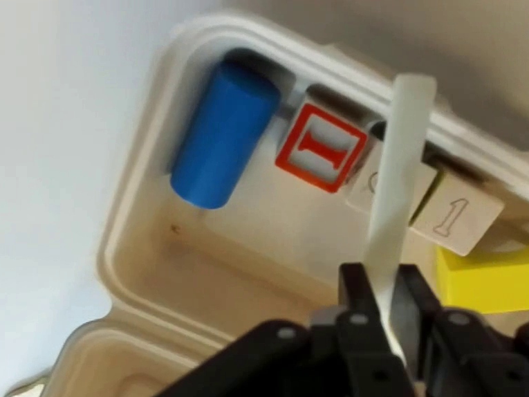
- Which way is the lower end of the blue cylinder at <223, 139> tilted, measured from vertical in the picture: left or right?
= Left.
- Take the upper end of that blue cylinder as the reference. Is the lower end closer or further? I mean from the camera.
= Further.
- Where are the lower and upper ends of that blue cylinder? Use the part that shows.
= <193, 204> and <254, 71>
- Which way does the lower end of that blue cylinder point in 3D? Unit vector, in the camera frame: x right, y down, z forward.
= x=-0.42, y=0.78, z=0.46
